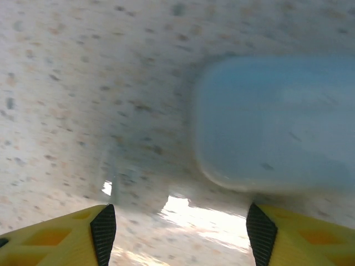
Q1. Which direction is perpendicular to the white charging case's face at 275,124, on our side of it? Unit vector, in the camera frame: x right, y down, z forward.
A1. x=-0.16, y=0.23, z=-0.96

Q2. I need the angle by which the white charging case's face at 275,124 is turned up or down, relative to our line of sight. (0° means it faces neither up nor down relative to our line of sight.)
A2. 11° down

